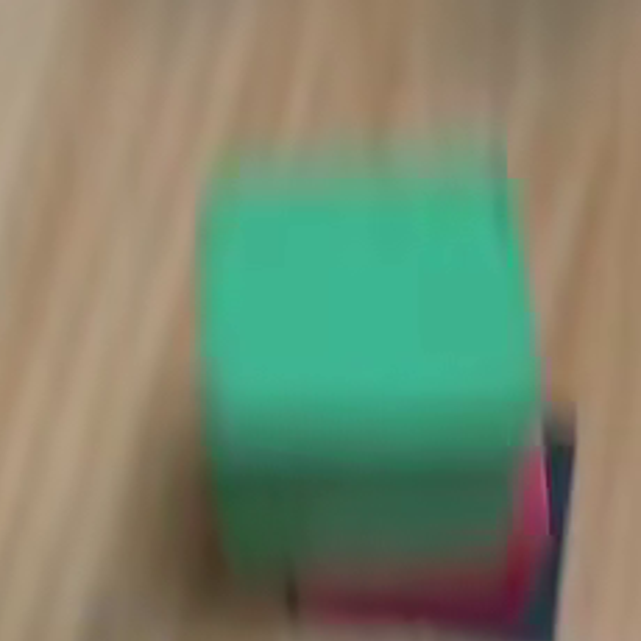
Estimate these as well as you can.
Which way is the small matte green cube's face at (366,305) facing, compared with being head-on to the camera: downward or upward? Upward
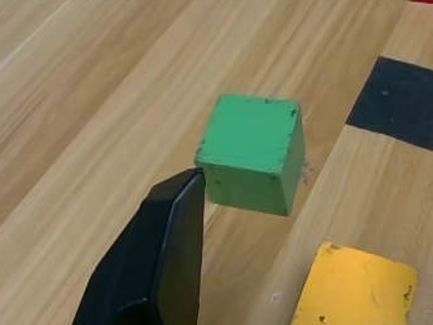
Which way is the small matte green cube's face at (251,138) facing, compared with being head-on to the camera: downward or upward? Upward
